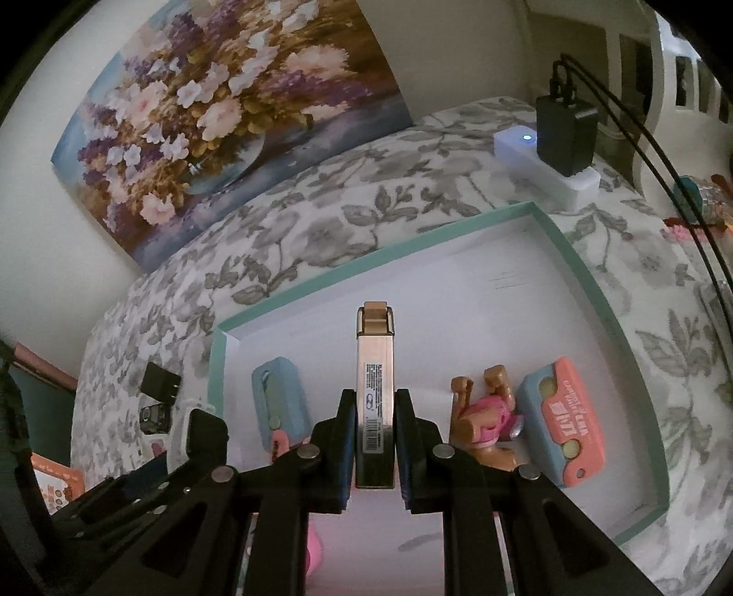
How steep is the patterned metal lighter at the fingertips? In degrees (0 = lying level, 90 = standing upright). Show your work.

Ends: upper (x=374, y=301); lower (x=374, y=489)
Axis, lower to upper (right, down, forward): x=0.01, y=-0.87, z=0.49
Up: x=-0.37, y=-0.50, z=-0.78
Result: 3°

